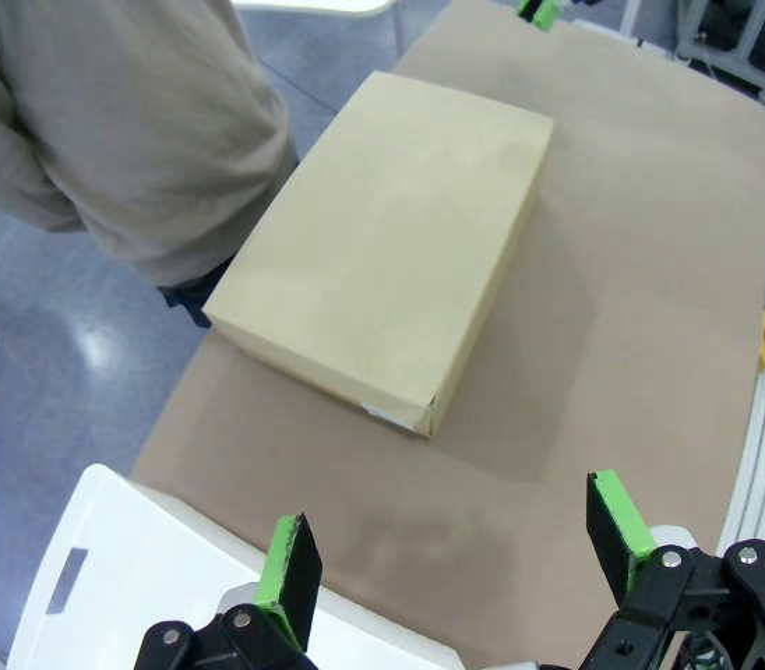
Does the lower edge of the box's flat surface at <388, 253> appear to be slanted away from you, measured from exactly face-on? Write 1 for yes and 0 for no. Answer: 0
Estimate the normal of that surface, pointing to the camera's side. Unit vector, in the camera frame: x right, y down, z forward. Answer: x=-0.08, y=-0.38, z=-0.92
